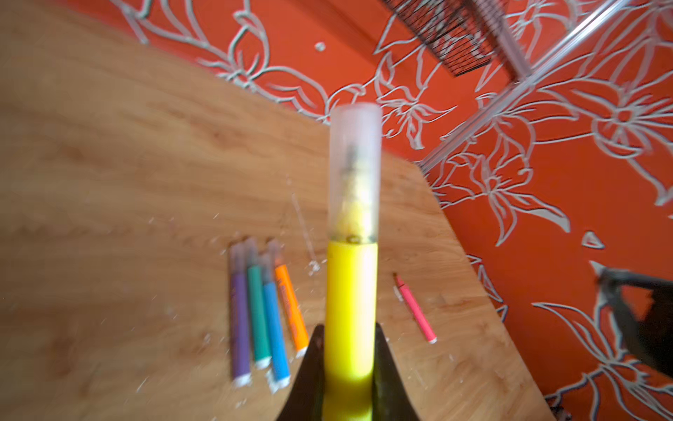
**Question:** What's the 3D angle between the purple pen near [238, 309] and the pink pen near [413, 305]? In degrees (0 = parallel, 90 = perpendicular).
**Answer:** 16 degrees.

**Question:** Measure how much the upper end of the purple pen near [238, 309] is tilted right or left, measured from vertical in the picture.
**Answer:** 3 degrees left.

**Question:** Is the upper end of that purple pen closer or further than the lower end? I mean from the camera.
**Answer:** Further.

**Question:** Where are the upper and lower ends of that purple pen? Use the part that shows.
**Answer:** [235, 243] and [242, 385]

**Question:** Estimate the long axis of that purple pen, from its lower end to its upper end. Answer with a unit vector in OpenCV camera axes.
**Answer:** [-0.27, -0.82, 0.51]

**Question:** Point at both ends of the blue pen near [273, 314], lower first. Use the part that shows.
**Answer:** [283, 387] and [264, 252]

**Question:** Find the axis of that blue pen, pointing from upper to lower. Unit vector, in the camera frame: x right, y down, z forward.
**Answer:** [0.29, 0.83, -0.48]

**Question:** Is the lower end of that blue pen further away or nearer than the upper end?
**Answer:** Nearer.

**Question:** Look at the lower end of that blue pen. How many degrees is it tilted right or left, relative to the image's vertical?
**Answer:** 8 degrees right.

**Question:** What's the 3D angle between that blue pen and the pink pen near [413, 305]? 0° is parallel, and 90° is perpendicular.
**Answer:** 14 degrees.

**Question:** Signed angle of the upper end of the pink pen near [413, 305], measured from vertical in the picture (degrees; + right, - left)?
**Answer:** -30

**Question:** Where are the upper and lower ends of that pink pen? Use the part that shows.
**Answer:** [394, 273] and [434, 342]

